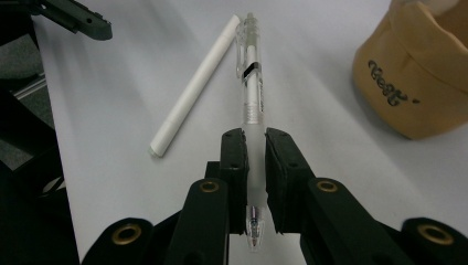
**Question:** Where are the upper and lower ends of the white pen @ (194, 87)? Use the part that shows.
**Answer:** (239, 17) and (152, 154)

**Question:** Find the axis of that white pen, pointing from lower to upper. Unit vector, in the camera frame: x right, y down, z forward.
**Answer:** [0.45, -0.84, 0.29]

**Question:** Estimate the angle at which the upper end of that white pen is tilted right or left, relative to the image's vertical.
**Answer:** 32° right

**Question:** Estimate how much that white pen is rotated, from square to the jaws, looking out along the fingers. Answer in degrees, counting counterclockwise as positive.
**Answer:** -32

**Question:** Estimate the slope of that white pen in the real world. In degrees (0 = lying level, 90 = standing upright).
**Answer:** 0°

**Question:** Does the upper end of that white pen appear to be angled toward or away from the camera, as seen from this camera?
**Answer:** Away

